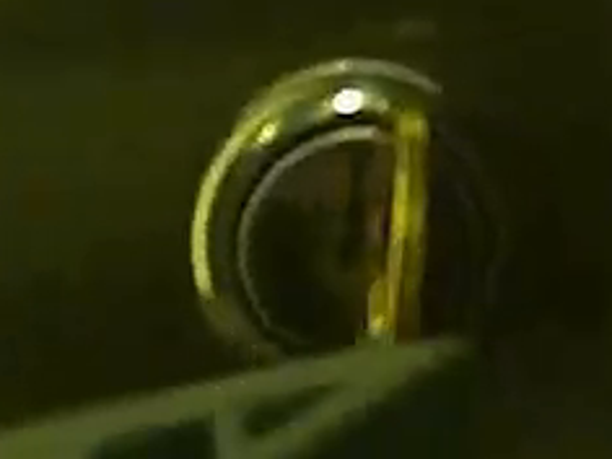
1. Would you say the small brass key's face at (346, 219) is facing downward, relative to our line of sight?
Yes
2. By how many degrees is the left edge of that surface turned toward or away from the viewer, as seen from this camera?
Toward by 5 degrees
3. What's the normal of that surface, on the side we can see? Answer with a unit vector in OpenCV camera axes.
x=0.07, y=0.17, z=-0.98
